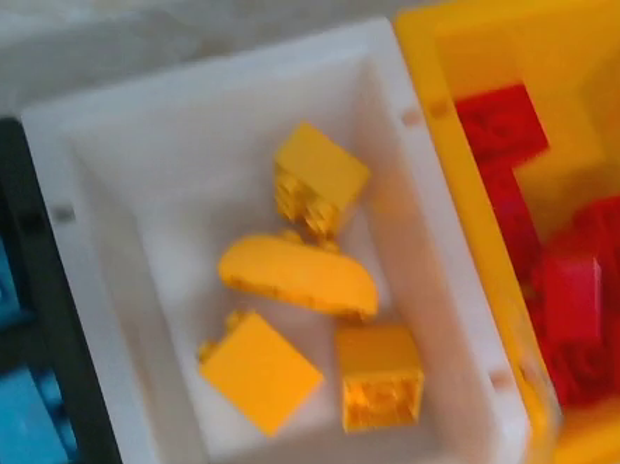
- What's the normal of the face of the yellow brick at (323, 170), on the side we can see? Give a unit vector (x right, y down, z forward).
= x=0.03, y=-0.27, z=-0.96
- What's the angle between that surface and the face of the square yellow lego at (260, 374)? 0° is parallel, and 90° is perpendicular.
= 3°
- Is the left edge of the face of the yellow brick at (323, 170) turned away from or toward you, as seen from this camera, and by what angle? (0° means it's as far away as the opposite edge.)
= 3° toward me
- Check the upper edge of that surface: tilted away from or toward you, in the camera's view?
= Away from me
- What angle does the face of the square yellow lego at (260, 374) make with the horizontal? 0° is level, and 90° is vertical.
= 2°
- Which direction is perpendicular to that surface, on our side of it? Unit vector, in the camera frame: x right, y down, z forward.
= x=0.08, y=-0.26, z=-0.96
